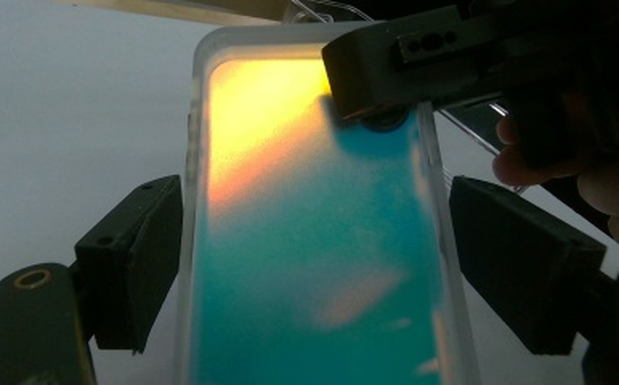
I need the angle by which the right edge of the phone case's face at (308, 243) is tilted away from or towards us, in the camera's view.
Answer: 1° away from us
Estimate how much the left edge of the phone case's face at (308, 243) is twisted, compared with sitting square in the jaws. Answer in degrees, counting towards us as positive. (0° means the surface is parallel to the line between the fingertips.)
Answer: -4
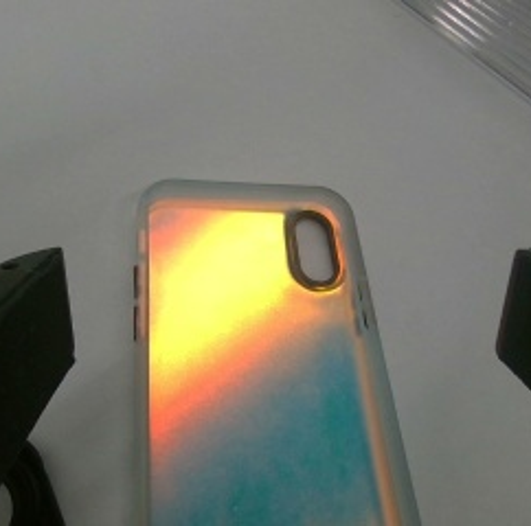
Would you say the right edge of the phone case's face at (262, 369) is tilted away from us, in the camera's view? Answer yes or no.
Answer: yes
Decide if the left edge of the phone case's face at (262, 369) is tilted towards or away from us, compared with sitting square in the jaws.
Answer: towards us
